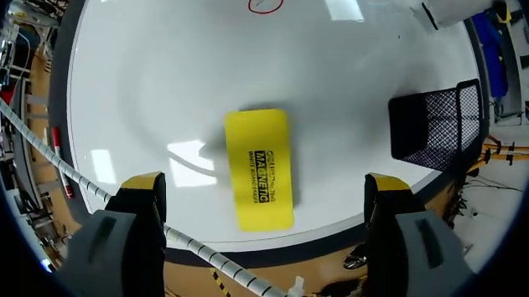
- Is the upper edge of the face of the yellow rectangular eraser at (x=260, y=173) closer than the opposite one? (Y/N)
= Y
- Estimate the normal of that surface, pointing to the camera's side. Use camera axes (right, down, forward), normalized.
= x=0.02, y=0.18, z=-0.98
